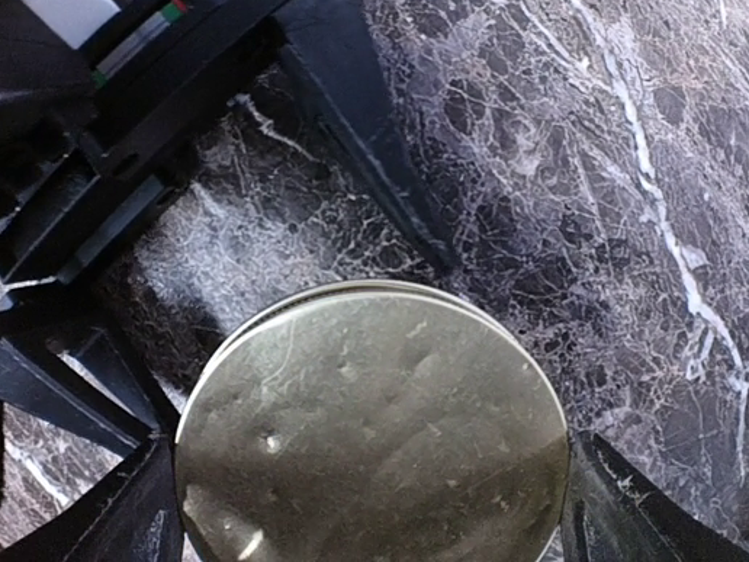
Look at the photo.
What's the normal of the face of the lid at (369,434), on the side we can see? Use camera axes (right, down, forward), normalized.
x=0.02, y=0.02, z=-1.00
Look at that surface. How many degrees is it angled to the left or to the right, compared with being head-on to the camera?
1 deg to the right
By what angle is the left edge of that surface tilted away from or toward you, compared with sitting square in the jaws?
1 deg toward me
